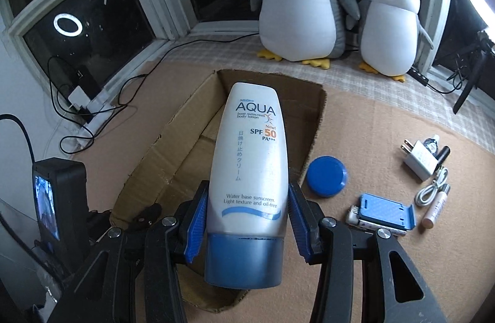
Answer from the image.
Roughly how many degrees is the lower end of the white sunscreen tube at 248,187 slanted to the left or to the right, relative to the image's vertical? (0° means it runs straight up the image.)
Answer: 3° to the left
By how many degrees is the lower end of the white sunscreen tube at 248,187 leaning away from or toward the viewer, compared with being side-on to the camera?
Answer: 21° toward the viewer
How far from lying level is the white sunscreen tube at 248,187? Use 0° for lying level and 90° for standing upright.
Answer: 4°
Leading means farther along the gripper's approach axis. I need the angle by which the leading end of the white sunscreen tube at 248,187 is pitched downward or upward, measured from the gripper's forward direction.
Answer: 45° upward
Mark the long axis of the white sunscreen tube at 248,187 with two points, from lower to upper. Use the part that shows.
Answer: 243,289 and 253,83
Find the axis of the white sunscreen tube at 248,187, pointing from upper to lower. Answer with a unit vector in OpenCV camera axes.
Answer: x=-0.05, y=0.92, z=-0.39
